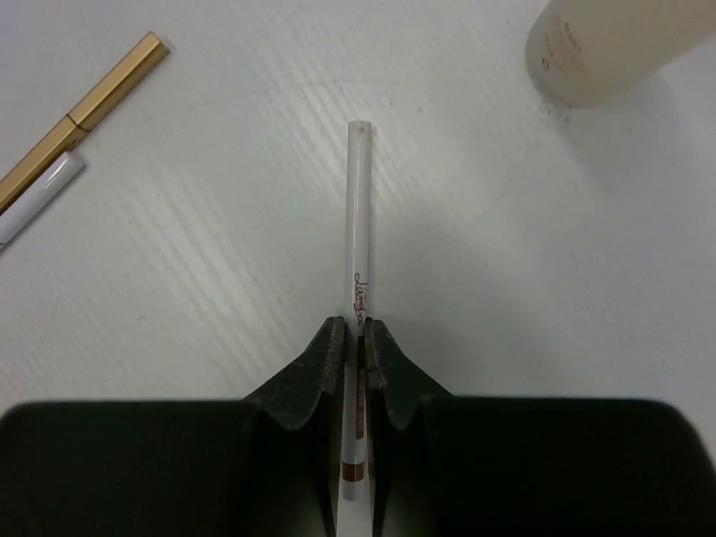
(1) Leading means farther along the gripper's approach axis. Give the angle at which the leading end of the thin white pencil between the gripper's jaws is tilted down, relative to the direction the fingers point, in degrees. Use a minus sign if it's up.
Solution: -43
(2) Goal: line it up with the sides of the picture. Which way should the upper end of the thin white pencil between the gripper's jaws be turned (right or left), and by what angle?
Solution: turn it 1° left
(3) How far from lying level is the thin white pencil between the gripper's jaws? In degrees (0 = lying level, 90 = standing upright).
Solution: 1°
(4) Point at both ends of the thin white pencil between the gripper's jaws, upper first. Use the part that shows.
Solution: 360,121 and 352,499
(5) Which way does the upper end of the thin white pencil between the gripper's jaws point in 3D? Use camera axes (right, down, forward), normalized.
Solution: [0.02, -1.00, -0.04]
